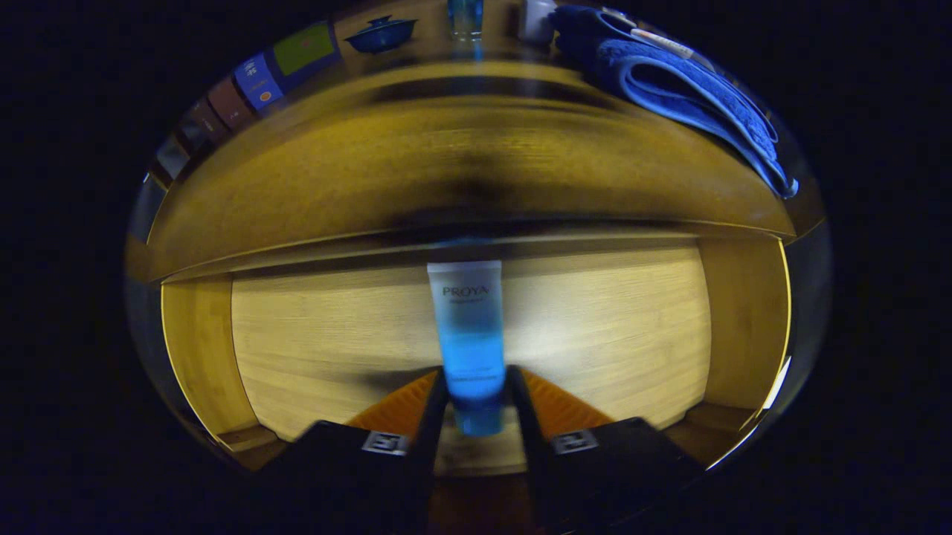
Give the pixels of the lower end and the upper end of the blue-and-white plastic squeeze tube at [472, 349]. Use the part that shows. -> [481, 437] and [464, 260]
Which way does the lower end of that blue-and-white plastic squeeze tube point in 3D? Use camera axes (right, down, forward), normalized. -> x=0.06, y=1.00, z=0.05
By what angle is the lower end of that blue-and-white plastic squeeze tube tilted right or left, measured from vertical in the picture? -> 5 degrees right
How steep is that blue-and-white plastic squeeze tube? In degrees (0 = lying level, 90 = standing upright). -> 14 degrees
